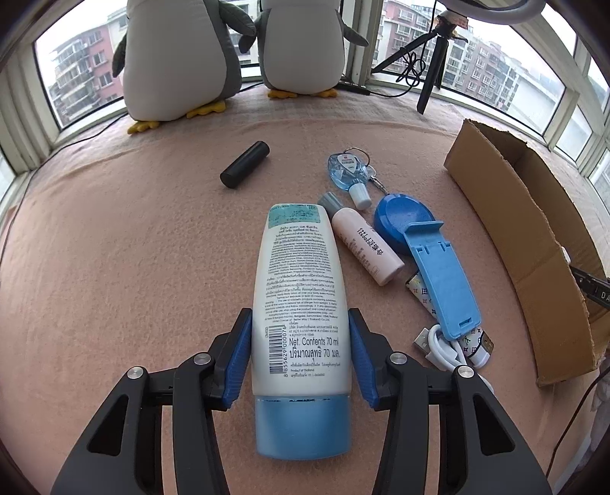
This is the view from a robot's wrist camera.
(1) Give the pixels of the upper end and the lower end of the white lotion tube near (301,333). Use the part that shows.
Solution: (299,203) and (303,459)
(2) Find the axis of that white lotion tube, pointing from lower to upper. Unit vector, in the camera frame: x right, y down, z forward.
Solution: (-0.02, -0.83, 0.55)
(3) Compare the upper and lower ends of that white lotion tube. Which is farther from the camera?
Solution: The upper end.
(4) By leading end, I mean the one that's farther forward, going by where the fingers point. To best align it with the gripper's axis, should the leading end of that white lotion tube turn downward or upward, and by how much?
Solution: Turn it 42° downward.
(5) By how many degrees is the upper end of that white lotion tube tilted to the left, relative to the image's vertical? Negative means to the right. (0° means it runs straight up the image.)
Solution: 1
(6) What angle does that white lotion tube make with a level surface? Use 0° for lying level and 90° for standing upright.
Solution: 1°.
